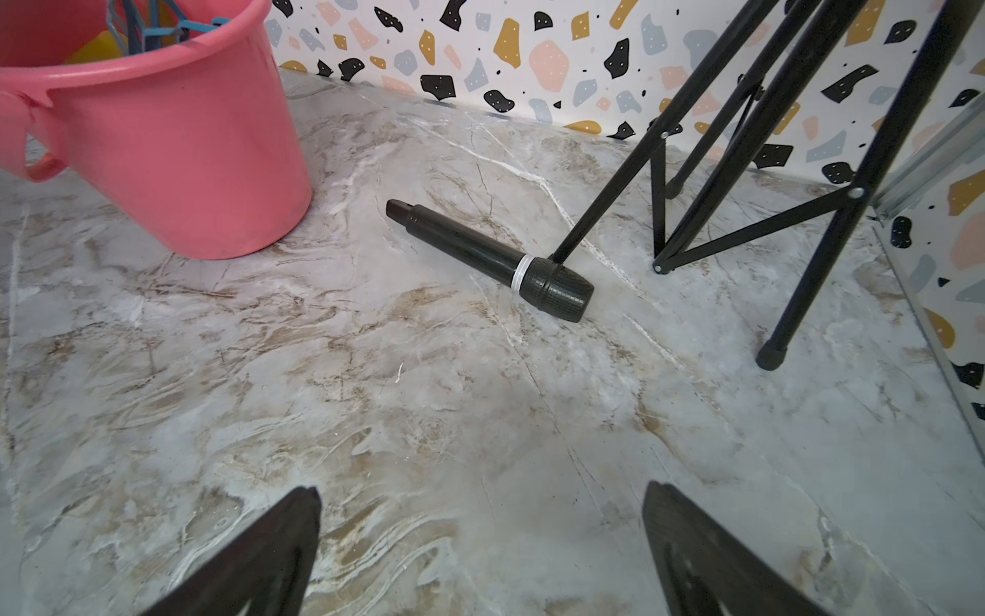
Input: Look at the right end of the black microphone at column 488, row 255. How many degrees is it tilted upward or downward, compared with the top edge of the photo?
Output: Down by 27°.
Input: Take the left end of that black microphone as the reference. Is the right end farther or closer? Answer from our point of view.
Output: Closer.
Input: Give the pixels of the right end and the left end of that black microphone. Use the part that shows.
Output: column 587, row 306 and column 386, row 203
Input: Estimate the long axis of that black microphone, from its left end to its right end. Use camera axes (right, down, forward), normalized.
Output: (0.83, 0.45, -0.33)
